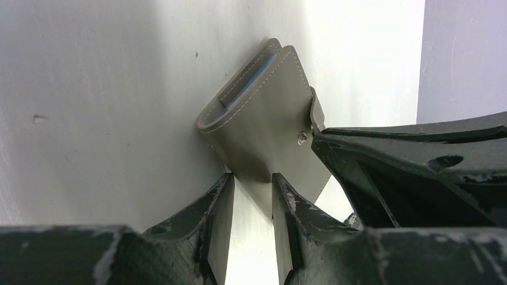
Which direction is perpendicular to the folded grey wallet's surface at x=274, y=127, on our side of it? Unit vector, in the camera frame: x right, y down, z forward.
[0.61, 0.22, -0.76]
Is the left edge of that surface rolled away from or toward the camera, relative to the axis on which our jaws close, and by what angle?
toward by 38 deg
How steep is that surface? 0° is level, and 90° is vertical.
10 deg
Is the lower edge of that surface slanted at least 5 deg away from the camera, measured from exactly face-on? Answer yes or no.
yes
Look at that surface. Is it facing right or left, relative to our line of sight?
right
